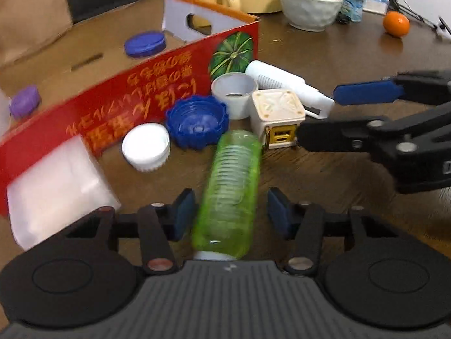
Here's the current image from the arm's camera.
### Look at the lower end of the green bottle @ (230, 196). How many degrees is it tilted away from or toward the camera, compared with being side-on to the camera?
toward by 28 degrees

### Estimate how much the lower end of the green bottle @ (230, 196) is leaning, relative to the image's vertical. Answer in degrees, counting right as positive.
-10

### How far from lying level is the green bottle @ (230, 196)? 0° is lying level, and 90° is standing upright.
3 degrees

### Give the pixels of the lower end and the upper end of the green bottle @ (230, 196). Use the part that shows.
(217, 262) and (242, 129)

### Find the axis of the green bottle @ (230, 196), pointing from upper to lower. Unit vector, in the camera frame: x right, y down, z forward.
(-0.18, 0.83, -0.52)

